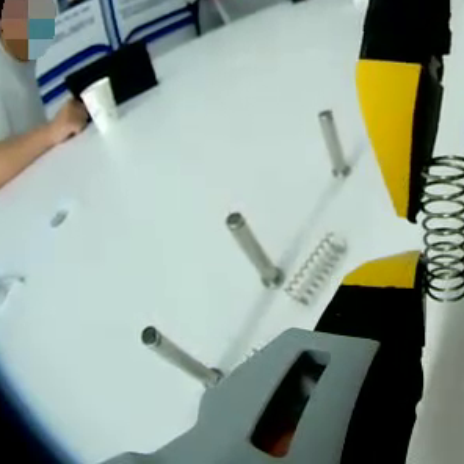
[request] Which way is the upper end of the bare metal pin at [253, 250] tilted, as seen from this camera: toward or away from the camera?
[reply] Toward
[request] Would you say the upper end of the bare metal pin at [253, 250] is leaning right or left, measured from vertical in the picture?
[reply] Left
